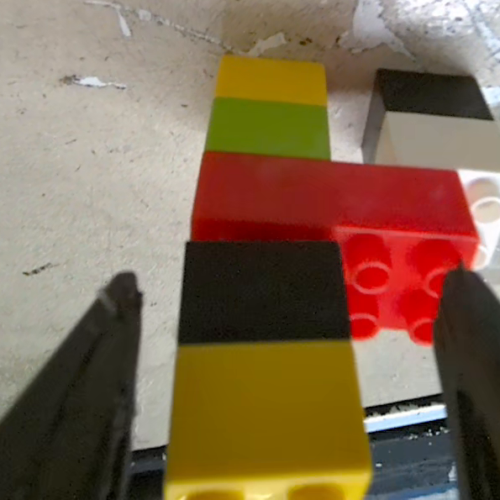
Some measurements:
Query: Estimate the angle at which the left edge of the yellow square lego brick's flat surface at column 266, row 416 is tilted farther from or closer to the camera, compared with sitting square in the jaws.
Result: 4 degrees closer to the camera
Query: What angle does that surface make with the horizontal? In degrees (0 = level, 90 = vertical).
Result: 81 degrees
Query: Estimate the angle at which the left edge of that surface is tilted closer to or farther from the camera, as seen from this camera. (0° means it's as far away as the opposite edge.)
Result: 2 degrees closer to the camera
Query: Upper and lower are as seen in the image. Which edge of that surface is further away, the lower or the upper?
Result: the upper edge
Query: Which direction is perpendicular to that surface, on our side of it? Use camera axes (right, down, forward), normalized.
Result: x=0.01, y=-0.50, z=-0.87
